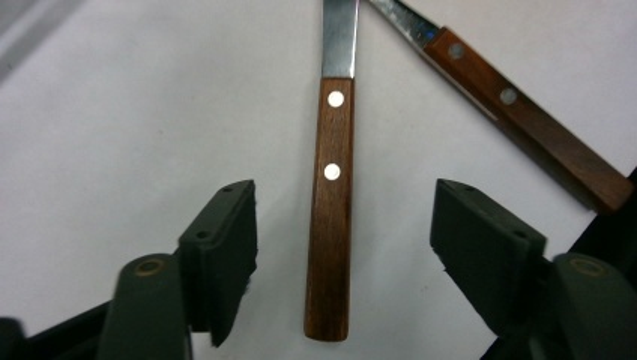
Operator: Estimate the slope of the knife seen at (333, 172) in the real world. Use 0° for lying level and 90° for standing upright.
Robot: 4°
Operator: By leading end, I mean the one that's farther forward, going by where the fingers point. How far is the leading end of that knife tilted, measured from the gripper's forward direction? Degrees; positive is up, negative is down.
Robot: 65
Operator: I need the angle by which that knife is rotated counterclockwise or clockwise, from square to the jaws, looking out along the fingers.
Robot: 3° clockwise
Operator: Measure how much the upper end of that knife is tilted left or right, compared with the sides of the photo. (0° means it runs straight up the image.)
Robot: 3° right
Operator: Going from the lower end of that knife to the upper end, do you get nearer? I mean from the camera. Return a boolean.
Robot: false
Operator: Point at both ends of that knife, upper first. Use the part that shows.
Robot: (341, 0) and (325, 341)
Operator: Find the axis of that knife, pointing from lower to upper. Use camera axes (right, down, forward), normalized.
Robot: [0.05, -0.99, 0.14]
